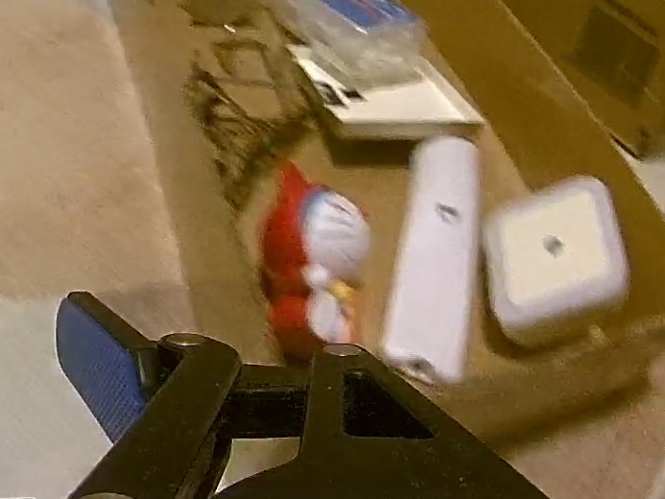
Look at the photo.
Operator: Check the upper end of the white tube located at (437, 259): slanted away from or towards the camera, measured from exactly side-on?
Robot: Away
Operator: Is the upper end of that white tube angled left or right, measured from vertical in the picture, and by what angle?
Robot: 8° right
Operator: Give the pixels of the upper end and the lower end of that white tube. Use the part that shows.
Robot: (448, 136) and (416, 380)
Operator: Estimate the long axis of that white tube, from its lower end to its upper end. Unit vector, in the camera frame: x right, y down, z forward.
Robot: [0.19, -0.76, 0.62]
